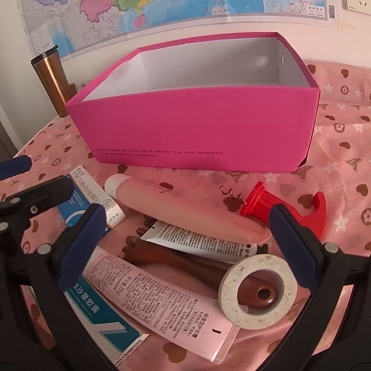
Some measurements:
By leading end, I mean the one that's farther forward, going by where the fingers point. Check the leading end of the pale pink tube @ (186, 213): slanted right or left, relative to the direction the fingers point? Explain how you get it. Ends: left (106, 180); right (269, 239)
Axis, right to left (right, down, forward): [-0.86, -0.26, 0.43]
Fingers: [0.00, -0.42, 0.91]
Result: Left
